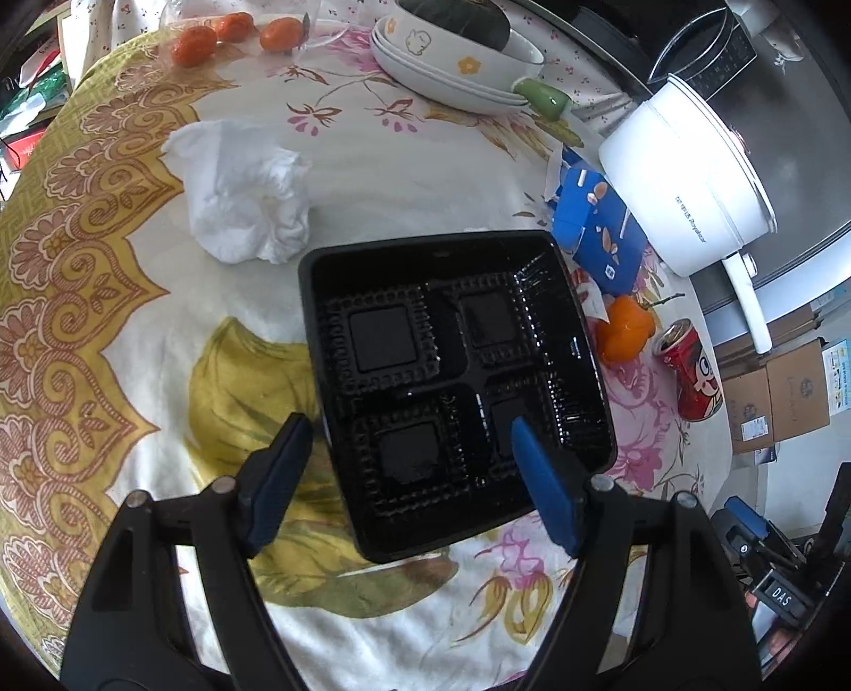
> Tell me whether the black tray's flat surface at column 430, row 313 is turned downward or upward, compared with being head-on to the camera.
upward
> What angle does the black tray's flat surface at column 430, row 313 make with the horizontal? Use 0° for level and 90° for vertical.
11°
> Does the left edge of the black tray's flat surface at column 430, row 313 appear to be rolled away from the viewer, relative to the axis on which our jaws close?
no
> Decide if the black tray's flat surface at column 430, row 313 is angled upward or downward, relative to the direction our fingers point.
upward
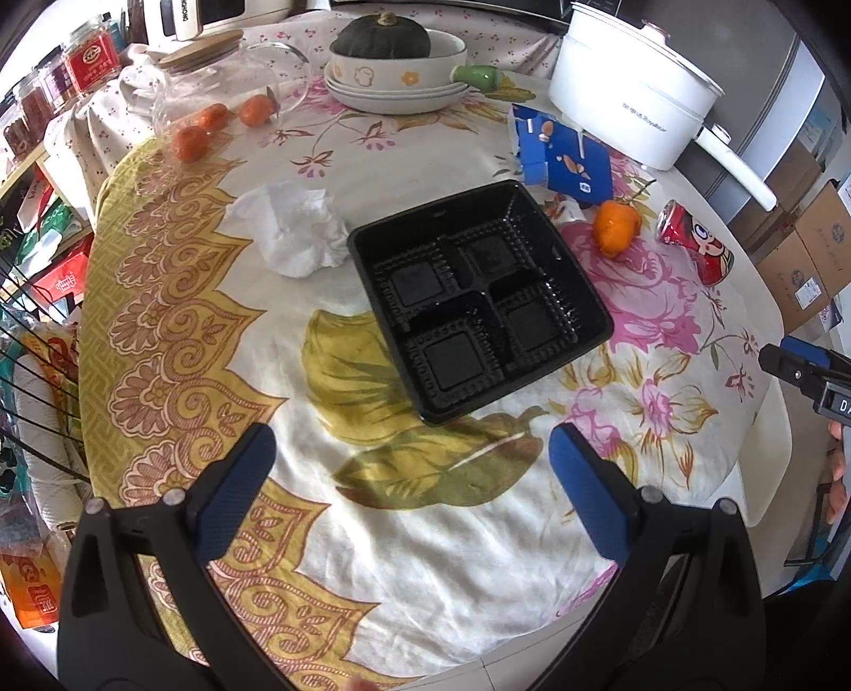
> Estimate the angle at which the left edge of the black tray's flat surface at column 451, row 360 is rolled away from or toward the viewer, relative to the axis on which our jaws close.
away from the viewer by 3°
